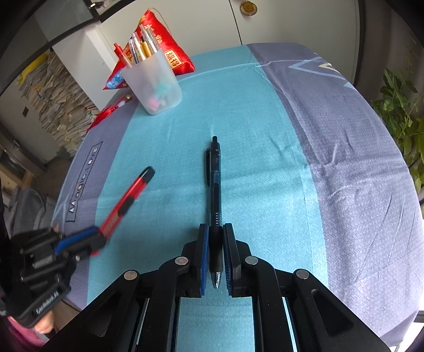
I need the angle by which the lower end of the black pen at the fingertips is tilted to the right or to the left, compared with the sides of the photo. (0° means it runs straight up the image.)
2 deg right
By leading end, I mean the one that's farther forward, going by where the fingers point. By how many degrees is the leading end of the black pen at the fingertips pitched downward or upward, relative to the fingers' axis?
45 deg up
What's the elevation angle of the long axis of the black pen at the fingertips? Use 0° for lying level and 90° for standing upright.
1 deg
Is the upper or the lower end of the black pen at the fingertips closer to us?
lower
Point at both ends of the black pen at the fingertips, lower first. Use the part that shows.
column 217, row 288 and column 212, row 136
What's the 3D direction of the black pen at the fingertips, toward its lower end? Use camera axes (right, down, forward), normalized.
(0.02, 0.84, -0.55)
